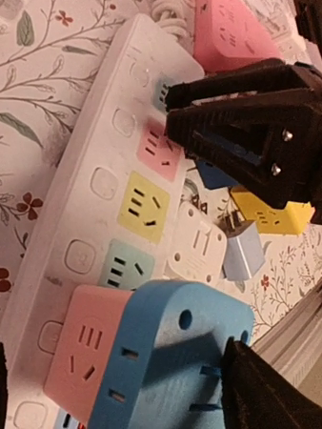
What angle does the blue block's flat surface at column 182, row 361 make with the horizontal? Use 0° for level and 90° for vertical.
5 degrees.
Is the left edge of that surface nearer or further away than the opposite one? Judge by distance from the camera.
Nearer.
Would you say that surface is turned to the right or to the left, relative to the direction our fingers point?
Right.
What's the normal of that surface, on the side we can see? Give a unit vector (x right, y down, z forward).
x=0.65, y=-0.06, z=-0.75
